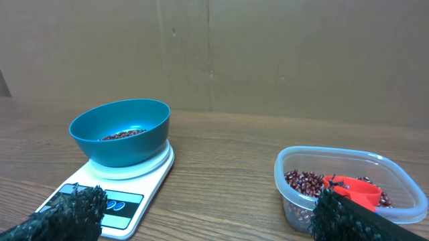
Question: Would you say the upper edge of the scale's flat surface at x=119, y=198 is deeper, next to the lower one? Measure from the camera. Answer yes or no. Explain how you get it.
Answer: Normal (right, down, forward): (-0.04, -0.85, -0.53)
Result: yes

